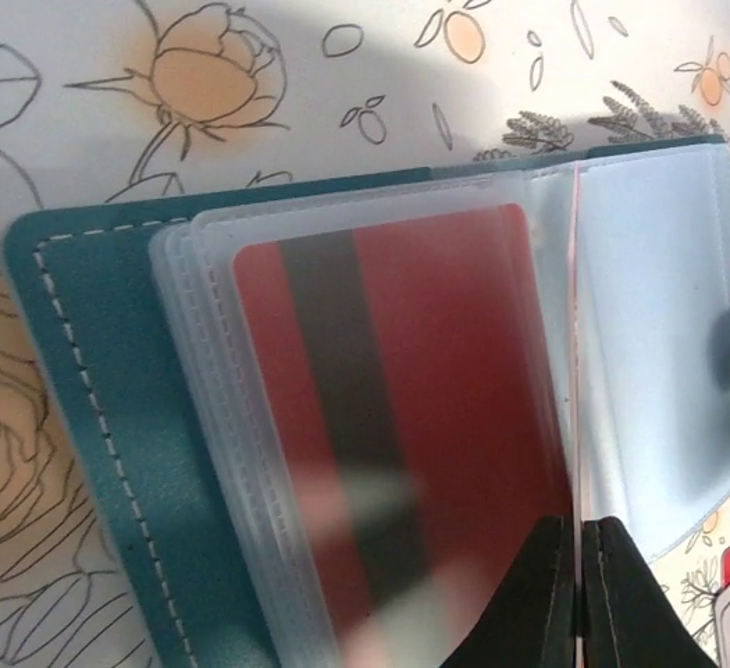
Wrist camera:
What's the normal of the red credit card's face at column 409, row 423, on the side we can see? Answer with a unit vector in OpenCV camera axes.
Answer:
(0.45, 0.08, -0.89)
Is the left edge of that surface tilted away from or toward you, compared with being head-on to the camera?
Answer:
toward me
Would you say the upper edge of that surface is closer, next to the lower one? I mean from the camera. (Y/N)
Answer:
Y
